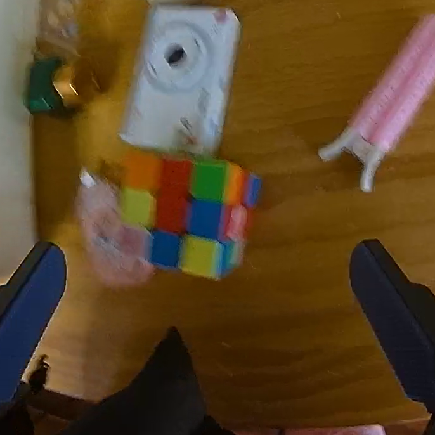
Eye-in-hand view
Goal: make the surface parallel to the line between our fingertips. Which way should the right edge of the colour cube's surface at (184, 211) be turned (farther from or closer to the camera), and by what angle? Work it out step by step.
Normal (right, down, forward): x=-0.29, y=0.07, z=-0.95
Line between the fingertips: x=1.00, y=0.00, z=0.03
Result: Turn it farther from the camera by 18°.

